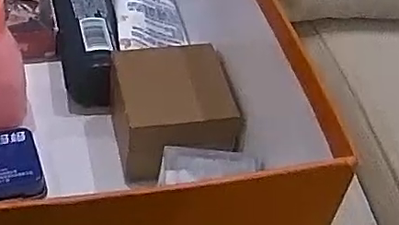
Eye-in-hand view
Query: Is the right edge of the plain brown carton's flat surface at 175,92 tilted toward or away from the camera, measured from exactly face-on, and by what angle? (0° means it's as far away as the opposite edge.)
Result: 6 degrees away.
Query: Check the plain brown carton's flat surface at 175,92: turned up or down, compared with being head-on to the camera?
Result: Up.
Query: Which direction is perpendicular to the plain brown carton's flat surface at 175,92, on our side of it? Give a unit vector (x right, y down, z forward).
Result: [0.10, -0.68, -0.72]
